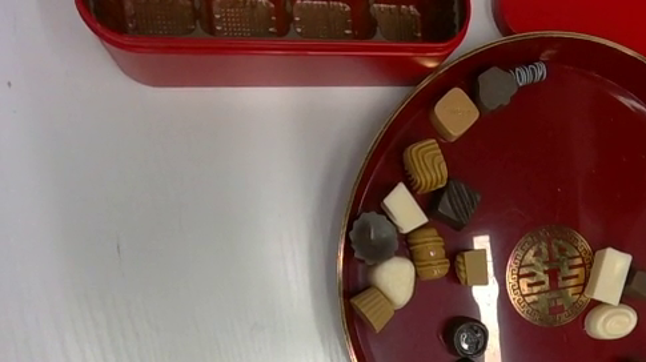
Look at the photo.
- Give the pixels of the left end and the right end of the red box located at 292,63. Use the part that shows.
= 91,60 and 467,66
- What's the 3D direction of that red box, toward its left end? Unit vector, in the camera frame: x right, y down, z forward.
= (-0.99, 0.07, -0.14)
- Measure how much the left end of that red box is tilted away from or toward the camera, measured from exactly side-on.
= 7 degrees toward
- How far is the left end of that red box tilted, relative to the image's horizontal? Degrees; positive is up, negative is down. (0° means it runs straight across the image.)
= 1
